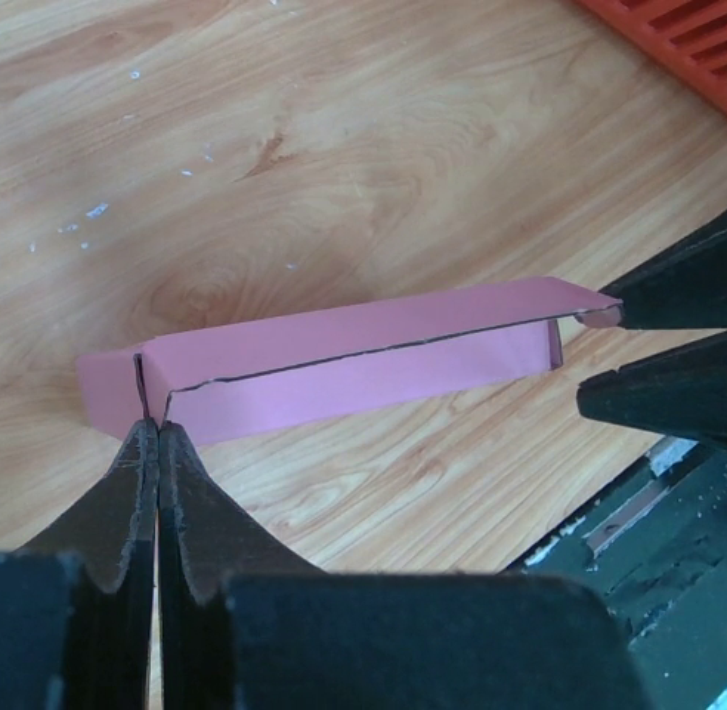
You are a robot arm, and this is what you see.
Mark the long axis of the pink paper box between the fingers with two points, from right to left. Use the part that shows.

[622, 315] and [82, 403]

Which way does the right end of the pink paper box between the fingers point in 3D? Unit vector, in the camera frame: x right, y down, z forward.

(0.80, -0.13, 0.59)

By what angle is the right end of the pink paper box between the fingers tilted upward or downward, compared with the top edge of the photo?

9° upward.

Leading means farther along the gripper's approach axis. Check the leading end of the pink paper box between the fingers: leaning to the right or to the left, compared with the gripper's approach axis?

To the right.

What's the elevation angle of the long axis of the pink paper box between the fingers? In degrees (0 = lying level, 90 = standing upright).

1°.

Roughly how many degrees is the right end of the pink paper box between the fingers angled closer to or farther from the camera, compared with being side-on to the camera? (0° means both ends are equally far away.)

39° farther from the camera.

